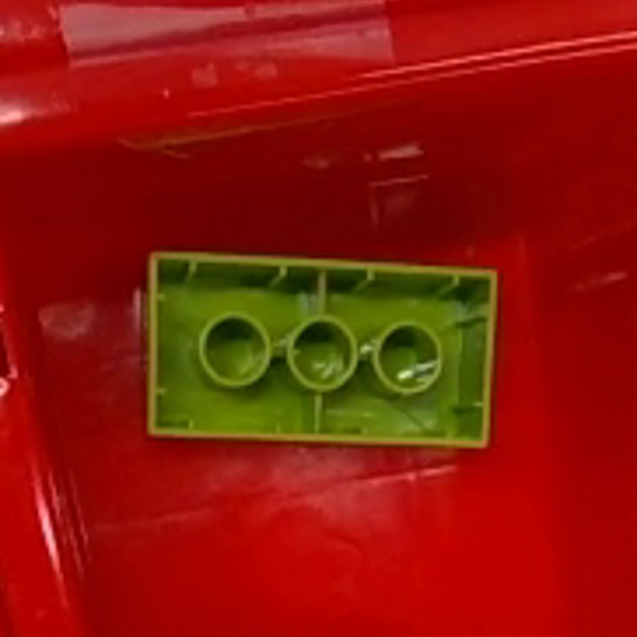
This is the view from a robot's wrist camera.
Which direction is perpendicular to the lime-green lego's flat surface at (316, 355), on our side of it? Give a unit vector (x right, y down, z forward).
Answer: [0.14, 0.00, -0.99]
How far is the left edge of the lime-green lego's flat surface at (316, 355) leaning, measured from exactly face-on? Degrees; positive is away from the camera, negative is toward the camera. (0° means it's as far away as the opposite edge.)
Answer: -8
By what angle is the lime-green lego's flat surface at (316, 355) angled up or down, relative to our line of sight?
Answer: Down by 1 degree.
